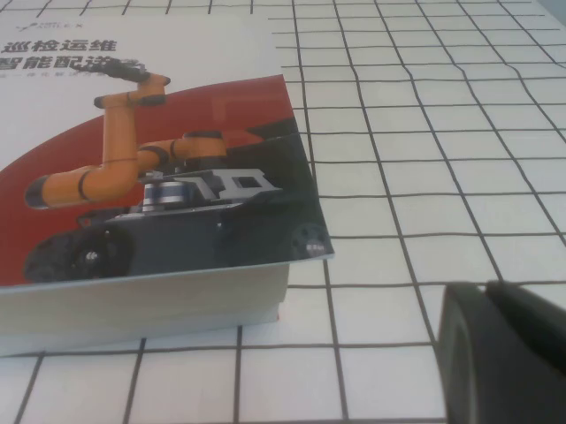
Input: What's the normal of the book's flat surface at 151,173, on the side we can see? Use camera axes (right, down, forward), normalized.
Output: [0.02, -0.77, -0.64]
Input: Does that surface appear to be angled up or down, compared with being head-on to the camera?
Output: Up.
